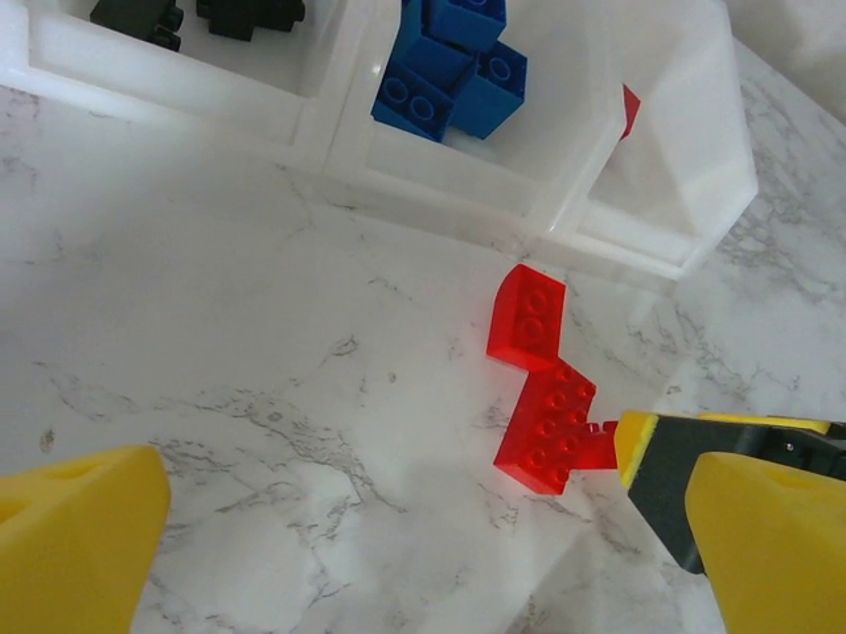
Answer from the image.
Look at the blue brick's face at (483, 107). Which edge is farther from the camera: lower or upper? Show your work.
Normal (right, down, forward): x=-0.12, y=0.93, z=-0.34
Result: Lower.
